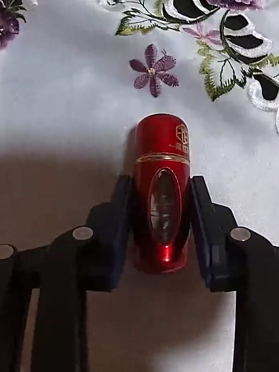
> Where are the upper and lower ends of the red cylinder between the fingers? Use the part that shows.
column 161, row 113 and column 159, row 273
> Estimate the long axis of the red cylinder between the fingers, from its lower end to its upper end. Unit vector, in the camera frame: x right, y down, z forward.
(0.03, -0.99, 0.11)
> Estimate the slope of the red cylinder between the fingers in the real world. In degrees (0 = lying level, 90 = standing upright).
6°
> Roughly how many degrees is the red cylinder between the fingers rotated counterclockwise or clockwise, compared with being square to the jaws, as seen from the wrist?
1° clockwise
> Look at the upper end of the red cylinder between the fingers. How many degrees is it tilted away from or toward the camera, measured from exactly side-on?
5° away from the camera
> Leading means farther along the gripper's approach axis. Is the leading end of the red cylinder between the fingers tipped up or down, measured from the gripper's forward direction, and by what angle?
54° up
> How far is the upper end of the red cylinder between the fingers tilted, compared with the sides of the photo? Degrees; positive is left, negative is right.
-1
